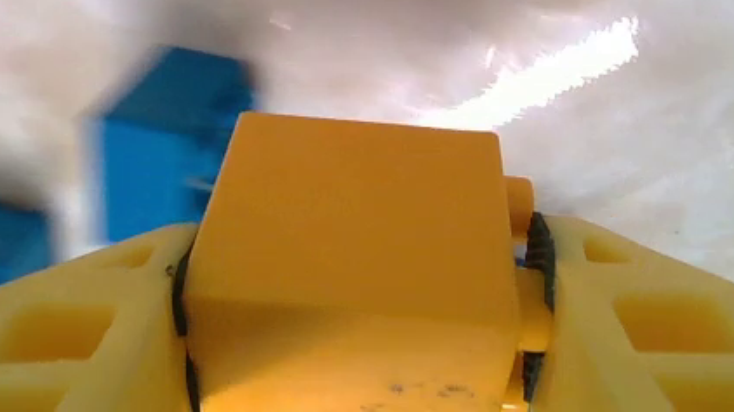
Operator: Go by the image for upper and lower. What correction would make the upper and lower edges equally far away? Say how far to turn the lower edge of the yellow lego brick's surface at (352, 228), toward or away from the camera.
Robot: Turn it 36 deg away from the camera
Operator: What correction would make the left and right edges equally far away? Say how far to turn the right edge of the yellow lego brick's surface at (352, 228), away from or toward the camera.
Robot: Turn it 1 deg toward the camera
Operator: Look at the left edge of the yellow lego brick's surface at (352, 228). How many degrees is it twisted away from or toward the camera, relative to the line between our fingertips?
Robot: 2 deg toward
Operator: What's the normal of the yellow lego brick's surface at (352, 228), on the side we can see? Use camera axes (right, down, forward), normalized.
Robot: (0.03, -0.62, -0.79)
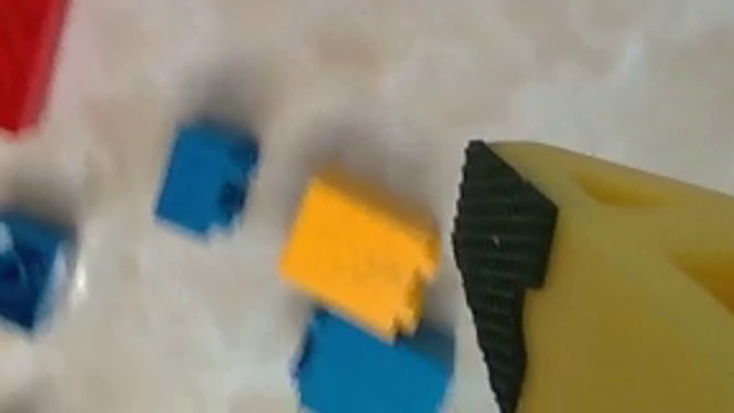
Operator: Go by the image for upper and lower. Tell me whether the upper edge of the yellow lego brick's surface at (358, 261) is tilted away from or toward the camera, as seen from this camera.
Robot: Toward
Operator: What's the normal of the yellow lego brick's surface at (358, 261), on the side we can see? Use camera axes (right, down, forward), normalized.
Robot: (-0.10, 0.17, -0.98)
